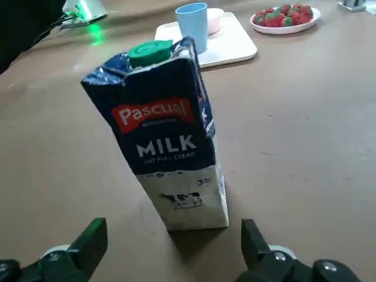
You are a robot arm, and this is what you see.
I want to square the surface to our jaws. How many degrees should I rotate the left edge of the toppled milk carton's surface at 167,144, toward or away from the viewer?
0°

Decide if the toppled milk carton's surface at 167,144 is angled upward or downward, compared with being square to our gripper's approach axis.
down

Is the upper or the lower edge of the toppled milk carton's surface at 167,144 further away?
lower

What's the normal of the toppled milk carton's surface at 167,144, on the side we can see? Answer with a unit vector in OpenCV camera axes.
x=0.01, y=0.68, z=-0.74

